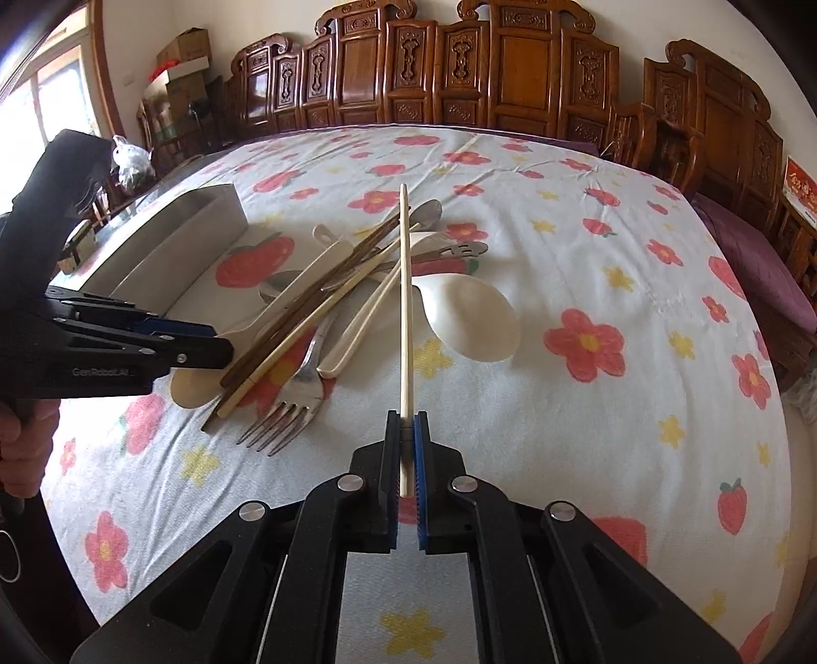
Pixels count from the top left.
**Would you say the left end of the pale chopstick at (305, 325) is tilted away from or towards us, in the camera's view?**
towards us

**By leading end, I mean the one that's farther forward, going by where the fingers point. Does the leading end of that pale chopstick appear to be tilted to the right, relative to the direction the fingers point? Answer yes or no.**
yes

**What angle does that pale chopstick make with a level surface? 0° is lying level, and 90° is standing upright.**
4 deg

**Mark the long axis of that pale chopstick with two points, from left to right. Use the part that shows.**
(218, 417) and (400, 240)

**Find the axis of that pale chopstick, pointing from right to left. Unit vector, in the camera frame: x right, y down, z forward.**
(-0.59, 0.67, -0.45)

